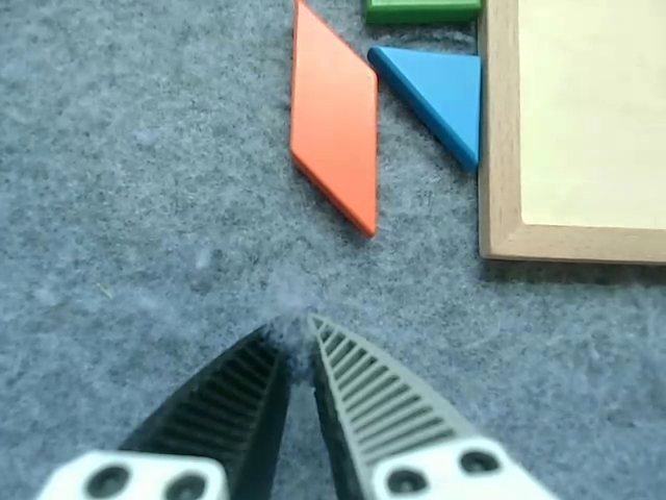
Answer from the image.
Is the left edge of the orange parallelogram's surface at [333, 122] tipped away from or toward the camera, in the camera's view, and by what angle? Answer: toward the camera by 2°
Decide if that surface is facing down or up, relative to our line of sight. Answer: up
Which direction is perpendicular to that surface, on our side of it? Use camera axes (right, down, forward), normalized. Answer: (0.04, -0.15, -0.99)
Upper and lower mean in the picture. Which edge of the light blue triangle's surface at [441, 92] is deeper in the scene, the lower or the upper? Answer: the upper edge
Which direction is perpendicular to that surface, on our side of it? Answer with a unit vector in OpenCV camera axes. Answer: (0.06, -0.15, -0.99)
